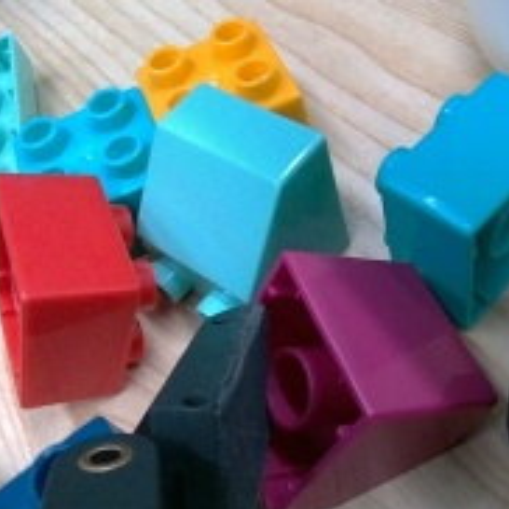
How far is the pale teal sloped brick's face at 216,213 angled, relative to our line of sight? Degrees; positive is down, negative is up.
4
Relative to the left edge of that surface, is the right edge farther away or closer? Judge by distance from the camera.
closer
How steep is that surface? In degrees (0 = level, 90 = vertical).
44 degrees
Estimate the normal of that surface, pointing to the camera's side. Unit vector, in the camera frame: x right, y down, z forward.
x=-0.62, y=0.10, z=-0.78
